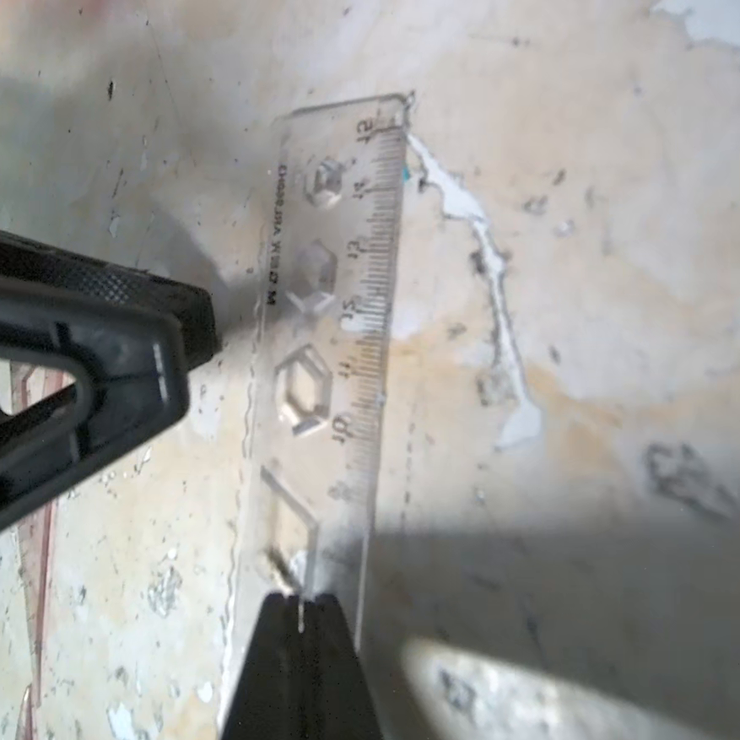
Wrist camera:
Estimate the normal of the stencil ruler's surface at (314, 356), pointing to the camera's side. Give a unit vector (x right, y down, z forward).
[-0.61, 0.00, -0.79]
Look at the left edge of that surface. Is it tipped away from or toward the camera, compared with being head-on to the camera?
away from the camera
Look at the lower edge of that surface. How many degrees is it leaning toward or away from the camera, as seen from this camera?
2° toward the camera
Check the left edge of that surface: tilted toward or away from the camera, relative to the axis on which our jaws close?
away from the camera
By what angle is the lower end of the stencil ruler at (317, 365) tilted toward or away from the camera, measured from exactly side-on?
6° away from the camera
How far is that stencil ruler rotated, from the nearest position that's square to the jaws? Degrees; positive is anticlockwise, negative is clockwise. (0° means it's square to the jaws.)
-7
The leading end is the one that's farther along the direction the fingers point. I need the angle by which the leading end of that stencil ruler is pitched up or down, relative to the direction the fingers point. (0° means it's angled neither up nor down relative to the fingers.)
63° up
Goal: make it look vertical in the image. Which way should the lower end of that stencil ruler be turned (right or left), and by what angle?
turn it 6° right
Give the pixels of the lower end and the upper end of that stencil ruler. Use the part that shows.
(287, 663) and (346, 91)
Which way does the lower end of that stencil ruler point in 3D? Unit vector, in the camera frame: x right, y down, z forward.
[-0.11, 0.99, 0.09]
